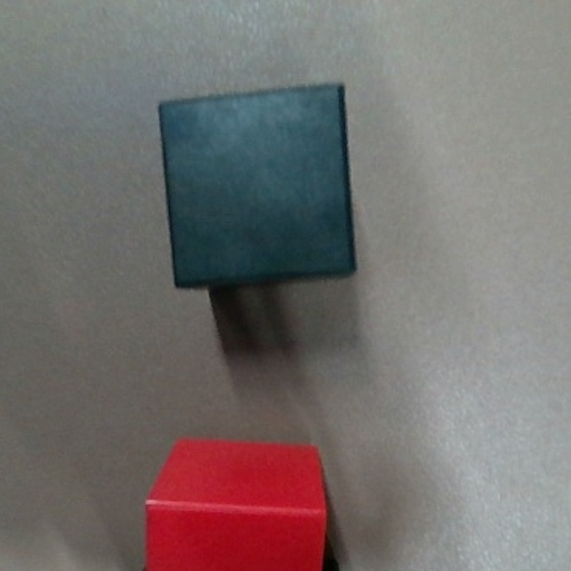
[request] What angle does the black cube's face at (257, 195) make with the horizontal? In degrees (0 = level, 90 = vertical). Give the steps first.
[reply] Normal (right, down, forward): [-0.05, 0.00, -1.00]
Up: [-0.06, -0.03, -1.00]
Result: 2°
